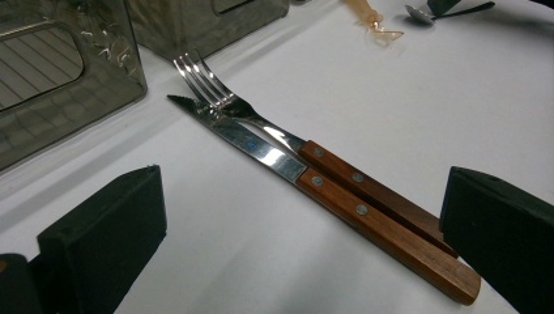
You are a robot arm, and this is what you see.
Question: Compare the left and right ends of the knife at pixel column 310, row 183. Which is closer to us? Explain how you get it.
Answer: Ends: right column 478, row 293; left column 170, row 91
Axis, left to right (right, down, forward): (0.79, 0.51, -0.35)
Result: The right end

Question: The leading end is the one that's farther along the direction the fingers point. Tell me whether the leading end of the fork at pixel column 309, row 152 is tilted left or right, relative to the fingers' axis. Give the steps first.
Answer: Ends: left column 170, row 67; right column 463, row 247
Axis, right to left (right, down, forward): (-0.78, -0.51, 0.36)
Fingers: (0.00, -0.30, 0.95)
Result: Left

